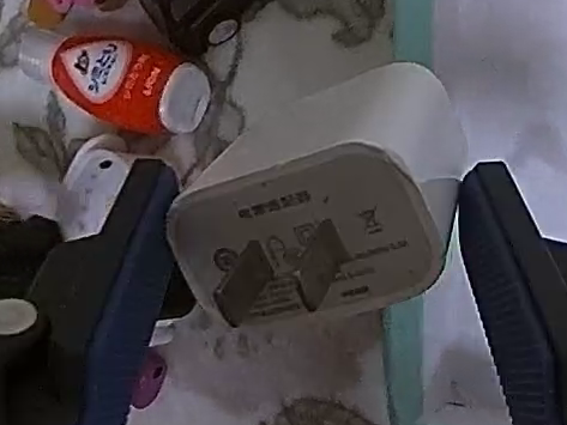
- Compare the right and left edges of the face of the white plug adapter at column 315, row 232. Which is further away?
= The left edge
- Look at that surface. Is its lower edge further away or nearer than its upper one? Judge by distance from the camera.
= Further away
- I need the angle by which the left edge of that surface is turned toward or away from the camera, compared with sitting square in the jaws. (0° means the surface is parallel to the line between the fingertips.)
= 10° away from the camera
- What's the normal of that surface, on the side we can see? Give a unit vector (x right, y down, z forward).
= (-0.21, 0.52, -0.83)
